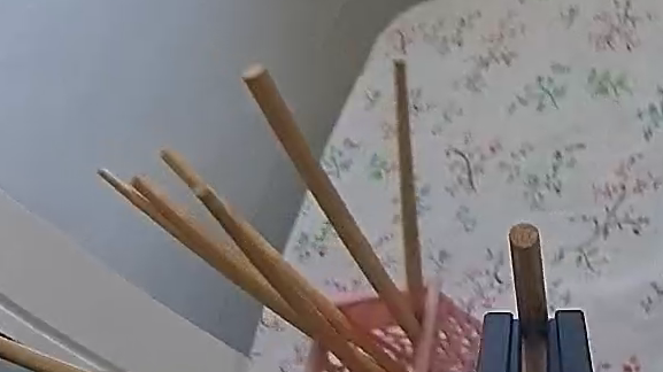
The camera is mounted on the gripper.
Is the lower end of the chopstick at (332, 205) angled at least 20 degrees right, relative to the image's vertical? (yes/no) yes
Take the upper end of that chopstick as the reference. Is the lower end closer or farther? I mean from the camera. farther
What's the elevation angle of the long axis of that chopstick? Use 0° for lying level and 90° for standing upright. 73 degrees
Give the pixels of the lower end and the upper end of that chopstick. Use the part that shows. (420, 337) and (250, 69)
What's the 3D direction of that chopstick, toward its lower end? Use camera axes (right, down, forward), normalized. [0.47, 0.75, 0.47]
